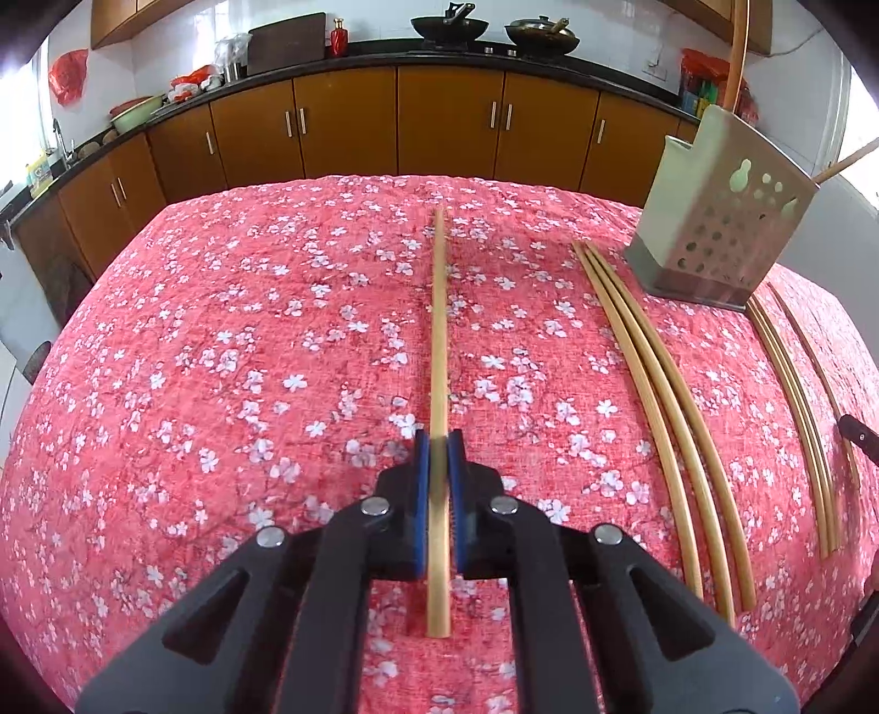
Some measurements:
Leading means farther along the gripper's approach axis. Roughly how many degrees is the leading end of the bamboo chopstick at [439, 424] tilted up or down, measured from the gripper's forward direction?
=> 35° up
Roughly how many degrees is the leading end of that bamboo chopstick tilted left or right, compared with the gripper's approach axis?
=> 1° right
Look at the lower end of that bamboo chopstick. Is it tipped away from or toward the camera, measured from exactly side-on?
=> toward the camera
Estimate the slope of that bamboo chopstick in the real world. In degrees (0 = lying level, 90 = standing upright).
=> 1°
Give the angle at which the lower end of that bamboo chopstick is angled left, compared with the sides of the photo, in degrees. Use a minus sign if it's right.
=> 0
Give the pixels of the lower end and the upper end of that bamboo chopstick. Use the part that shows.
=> [437, 637] and [440, 207]
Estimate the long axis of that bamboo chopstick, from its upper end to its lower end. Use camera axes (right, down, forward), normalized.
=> x=0.00, y=0.77, z=-0.64
